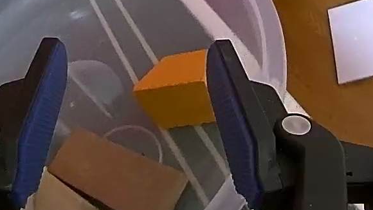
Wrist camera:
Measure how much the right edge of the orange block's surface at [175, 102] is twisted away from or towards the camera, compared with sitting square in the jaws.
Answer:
towards by 7°
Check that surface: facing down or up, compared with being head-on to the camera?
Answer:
down
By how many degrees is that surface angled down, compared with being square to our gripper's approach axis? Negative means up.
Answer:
22
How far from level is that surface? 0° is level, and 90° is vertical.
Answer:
85°
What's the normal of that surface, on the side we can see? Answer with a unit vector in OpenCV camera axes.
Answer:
x=-0.04, y=0.86, z=-0.51
